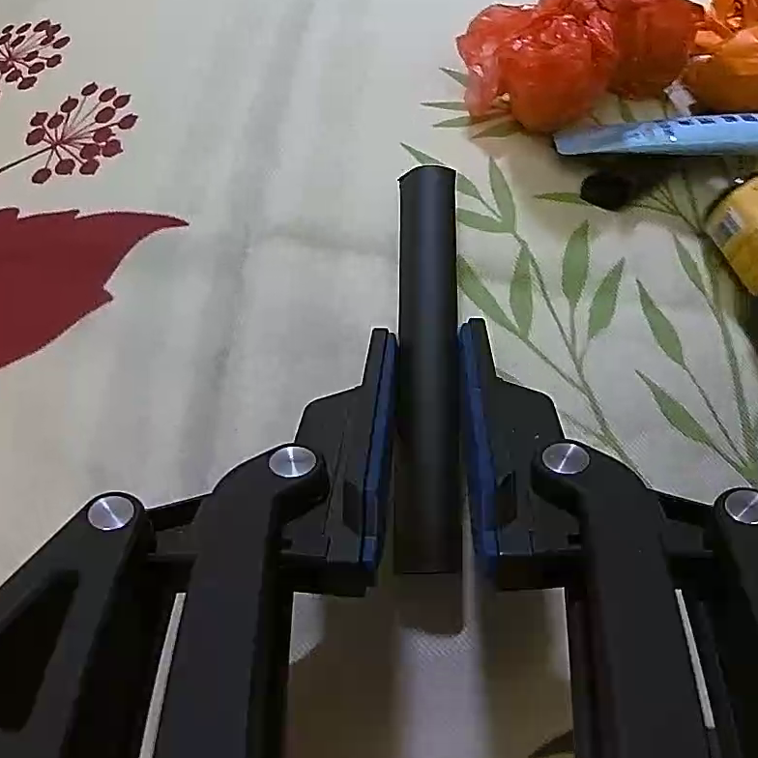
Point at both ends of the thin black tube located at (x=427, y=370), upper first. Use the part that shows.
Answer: (x=427, y=165) and (x=427, y=573)
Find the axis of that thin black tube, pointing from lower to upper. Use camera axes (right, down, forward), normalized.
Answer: x=0.04, y=-0.94, z=0.35
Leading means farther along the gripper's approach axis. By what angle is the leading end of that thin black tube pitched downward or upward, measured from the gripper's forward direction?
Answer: up by 37°
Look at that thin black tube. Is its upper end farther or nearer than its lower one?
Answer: farther
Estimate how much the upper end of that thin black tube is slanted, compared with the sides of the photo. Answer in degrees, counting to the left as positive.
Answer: 0
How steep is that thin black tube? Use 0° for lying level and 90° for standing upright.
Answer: 1°
